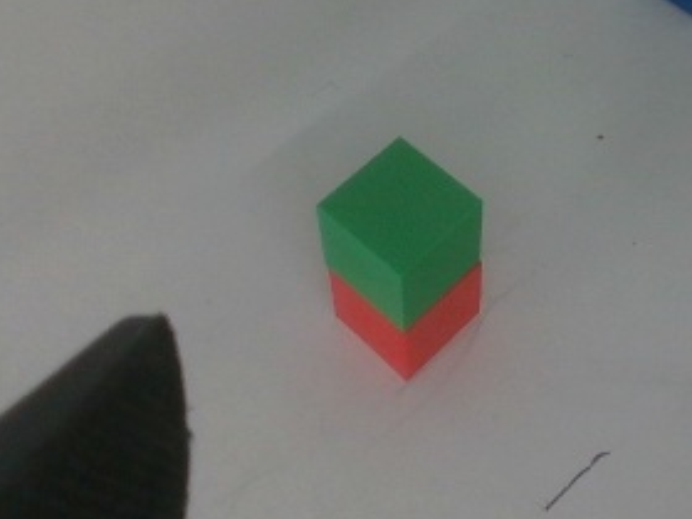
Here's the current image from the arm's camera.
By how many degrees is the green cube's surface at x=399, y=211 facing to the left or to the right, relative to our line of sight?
0 degrees

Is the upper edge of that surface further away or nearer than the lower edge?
Further away

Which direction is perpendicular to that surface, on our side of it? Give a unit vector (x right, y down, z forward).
x=-0.04, y=-0.39, z=-0.92

